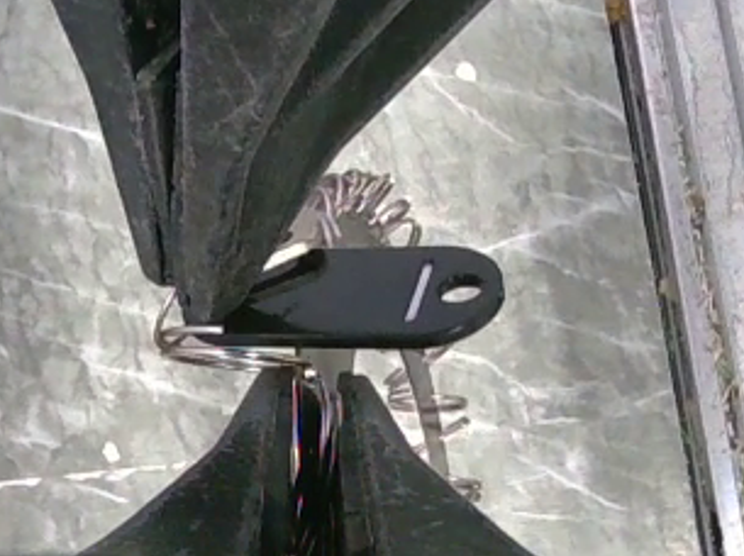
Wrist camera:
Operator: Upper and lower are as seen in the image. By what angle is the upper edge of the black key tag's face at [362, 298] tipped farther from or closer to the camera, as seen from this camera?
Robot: farther by 36°
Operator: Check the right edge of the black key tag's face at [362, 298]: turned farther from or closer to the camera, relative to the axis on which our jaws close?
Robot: closer
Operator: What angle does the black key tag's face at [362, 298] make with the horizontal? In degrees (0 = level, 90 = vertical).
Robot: 29°
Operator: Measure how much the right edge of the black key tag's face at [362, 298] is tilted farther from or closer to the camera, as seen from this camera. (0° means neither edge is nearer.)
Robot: closer by 16°
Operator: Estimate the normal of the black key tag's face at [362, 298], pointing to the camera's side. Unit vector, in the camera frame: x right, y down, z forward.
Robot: [-0.22, -0.59, -0.77]
